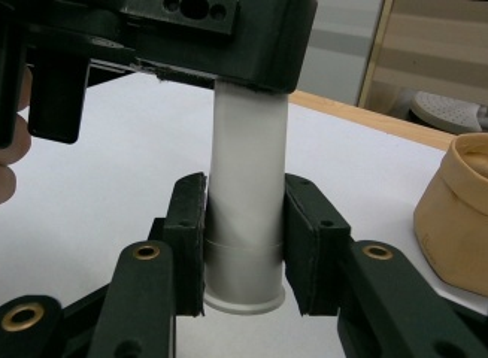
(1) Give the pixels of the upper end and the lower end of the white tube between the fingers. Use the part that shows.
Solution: [249, 82] and [242, 314]
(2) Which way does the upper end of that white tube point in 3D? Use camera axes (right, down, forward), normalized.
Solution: x=0.03, y=-1.00, z=0.00
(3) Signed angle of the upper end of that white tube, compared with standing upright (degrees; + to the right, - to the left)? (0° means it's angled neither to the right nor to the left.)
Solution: -2
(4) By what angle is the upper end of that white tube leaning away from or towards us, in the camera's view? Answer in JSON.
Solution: {"direction": "towards", "degrees": 3}
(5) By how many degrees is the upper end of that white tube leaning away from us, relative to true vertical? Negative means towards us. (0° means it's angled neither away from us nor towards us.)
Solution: 36
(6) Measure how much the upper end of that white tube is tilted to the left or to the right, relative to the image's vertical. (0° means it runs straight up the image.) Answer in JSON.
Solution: {"direction": "right", "degrees": 2}
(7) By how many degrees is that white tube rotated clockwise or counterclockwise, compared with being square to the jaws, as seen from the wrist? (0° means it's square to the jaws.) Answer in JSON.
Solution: {"direction": "CW", "degrees": 2}
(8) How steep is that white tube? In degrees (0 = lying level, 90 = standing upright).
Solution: 54°
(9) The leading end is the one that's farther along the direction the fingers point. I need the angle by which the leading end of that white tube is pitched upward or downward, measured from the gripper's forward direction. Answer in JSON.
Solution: {"direction": "up", "degrees": 72}
